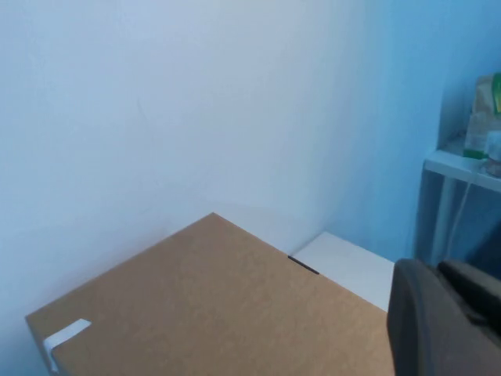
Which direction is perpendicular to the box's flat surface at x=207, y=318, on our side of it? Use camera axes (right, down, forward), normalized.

x=-0.06, y=-0.85, z=-0.53

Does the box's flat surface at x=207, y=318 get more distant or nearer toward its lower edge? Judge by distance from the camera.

nearer

